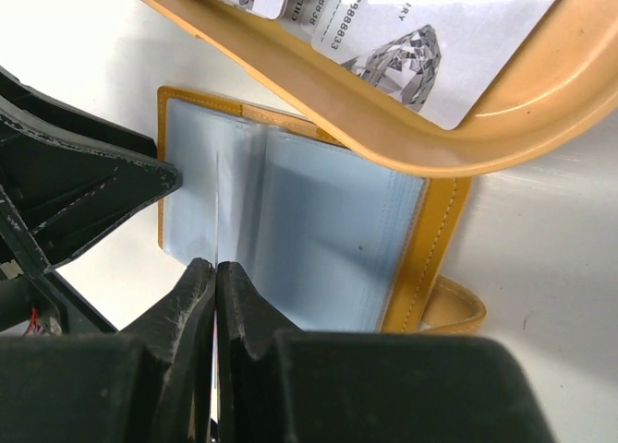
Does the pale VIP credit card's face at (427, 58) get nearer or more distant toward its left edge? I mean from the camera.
more distant
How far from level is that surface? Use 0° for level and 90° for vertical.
0 deg
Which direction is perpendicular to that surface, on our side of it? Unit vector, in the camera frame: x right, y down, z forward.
(-0.54, 0.29, -0.79)
